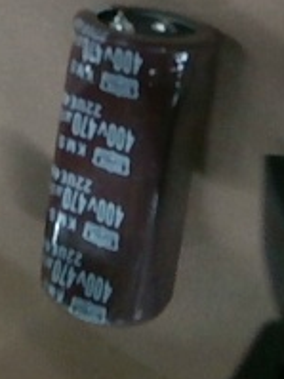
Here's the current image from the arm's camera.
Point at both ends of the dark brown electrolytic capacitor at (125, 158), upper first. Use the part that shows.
(148, 9) and (99, 323)

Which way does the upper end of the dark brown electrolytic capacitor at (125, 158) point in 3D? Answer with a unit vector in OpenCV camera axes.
x=0.15, y=-0.89, z=-0.42

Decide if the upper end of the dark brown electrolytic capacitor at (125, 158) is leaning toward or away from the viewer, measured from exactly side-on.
toward the viewer

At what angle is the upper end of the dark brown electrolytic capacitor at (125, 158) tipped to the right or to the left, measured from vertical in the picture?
to the right by 9°

